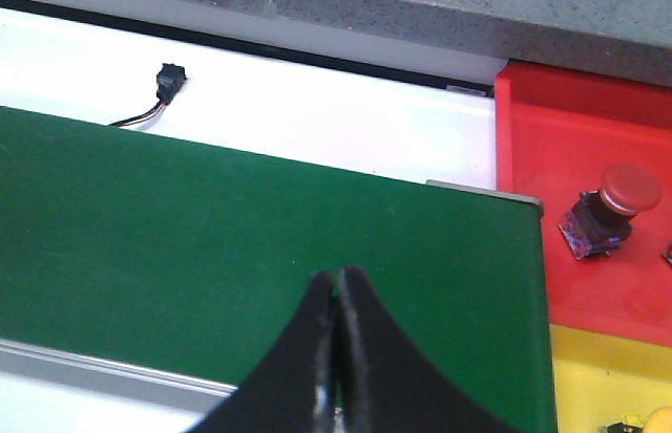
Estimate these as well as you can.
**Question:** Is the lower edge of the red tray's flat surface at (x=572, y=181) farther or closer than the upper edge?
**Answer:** Closer

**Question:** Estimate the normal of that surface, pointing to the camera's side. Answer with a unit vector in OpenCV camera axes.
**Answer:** [0.06, -0.54, -0.84]

